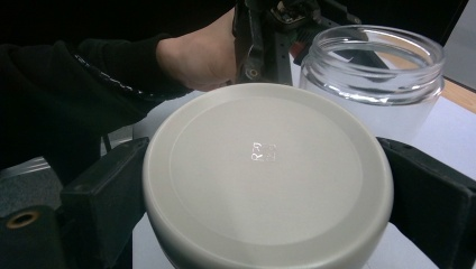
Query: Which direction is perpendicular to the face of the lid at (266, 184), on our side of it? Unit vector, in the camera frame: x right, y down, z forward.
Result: x=0.00, y=-0.67, z=-0.74
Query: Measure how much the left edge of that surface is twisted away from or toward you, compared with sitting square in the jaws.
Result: 0 degrees
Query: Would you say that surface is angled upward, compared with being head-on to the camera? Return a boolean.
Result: True
